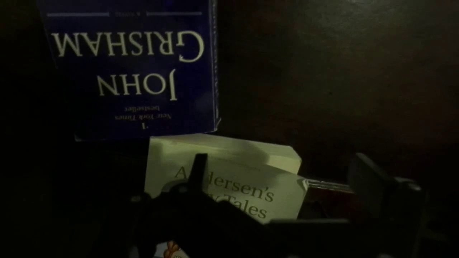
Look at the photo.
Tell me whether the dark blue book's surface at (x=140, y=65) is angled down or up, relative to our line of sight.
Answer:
down
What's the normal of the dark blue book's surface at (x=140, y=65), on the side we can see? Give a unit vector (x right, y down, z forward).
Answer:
[0.11, 0.46, -0.88]
